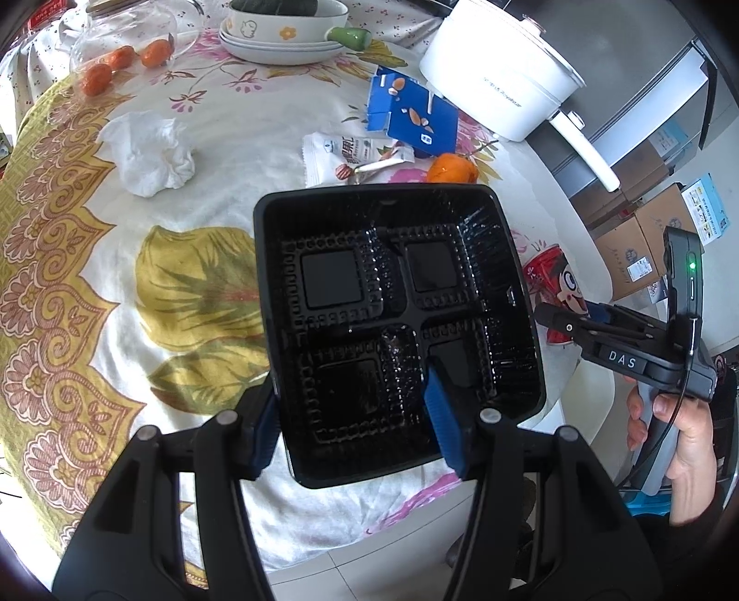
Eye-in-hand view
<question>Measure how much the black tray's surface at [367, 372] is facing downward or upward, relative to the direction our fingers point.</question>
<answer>upward by 27°</answer>
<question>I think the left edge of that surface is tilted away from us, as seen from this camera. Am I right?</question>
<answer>no</answer>
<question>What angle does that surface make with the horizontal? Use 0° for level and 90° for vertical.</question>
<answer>13°</answer>
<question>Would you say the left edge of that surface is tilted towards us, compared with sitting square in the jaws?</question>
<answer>yes</answer>
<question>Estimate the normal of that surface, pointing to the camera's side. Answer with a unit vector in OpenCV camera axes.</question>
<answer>[0.21, -0.16, -0.96]</answer>
